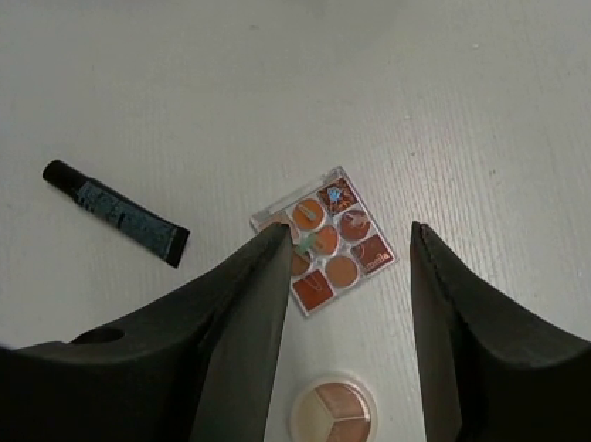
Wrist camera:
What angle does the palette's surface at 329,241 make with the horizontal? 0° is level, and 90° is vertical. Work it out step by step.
Normal (right, down, forward): x=-0.11, y=-0.19, z=-0.98
Up: x=-0.08, y=-0.17, z=-0.98
Result: 2°.

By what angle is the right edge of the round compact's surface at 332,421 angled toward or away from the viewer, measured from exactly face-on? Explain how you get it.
Normal (right, down, forward): x=-0.11, y=-0.18, z=-0.98
Result: 3° toward the viewer.

